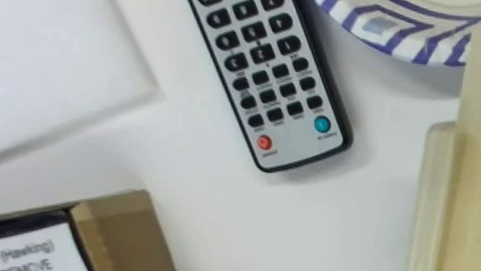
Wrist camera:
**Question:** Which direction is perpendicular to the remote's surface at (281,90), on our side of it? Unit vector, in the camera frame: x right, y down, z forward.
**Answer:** [-0.47, 0.06, -0.88]

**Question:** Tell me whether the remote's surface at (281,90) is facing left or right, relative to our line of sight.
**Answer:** Left.

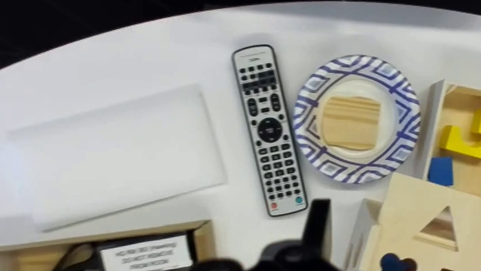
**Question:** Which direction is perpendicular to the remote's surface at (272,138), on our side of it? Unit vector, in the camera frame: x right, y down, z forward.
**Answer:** [-0.22, 0.00, -0.98]

